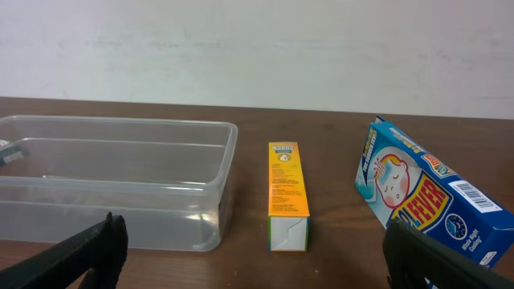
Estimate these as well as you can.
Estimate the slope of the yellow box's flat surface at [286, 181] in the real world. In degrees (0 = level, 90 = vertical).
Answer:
2°.
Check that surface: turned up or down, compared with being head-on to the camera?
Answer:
Up.
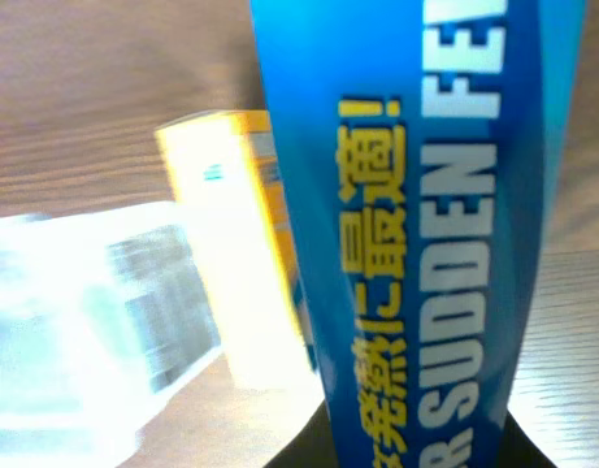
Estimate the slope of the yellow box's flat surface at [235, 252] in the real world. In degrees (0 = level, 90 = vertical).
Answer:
1°.
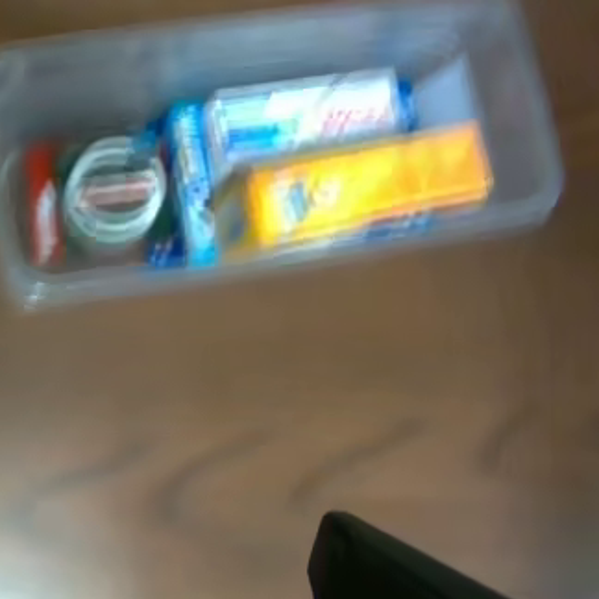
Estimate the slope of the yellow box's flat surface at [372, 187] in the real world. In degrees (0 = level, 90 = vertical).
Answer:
2°.
